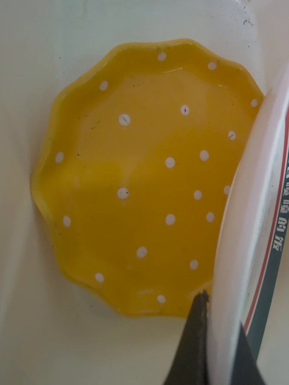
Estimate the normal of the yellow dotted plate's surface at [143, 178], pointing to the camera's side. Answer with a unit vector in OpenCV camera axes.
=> (0.06, 0.02, -1.00)
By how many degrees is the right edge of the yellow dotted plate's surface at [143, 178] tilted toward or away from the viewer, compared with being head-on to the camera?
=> 3° away
